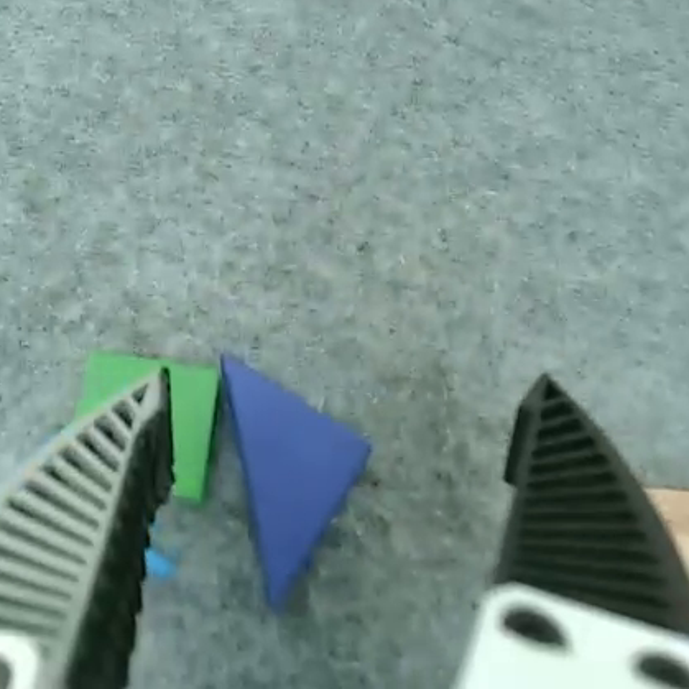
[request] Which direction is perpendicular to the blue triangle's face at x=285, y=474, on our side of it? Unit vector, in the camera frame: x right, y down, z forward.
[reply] x=0.22, y=-0.42, z=-0.88
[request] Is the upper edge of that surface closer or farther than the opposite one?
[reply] Farther.
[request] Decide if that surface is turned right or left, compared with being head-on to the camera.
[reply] Right.
